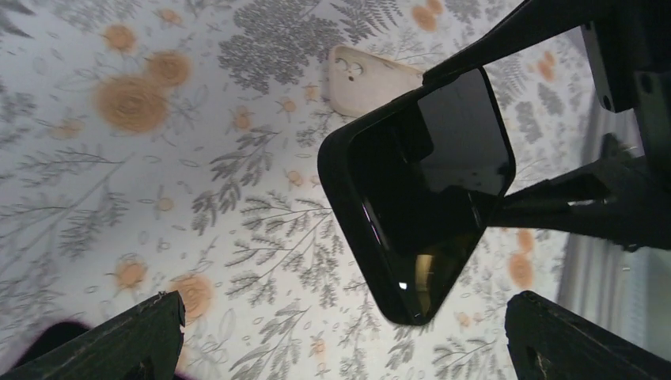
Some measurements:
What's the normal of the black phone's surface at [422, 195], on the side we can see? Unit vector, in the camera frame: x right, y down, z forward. [0.67, -0.22, -0.71]
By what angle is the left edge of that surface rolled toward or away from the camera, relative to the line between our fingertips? 43 degrees toward
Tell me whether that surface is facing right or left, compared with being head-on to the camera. Right
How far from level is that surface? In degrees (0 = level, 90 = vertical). 16 degrees
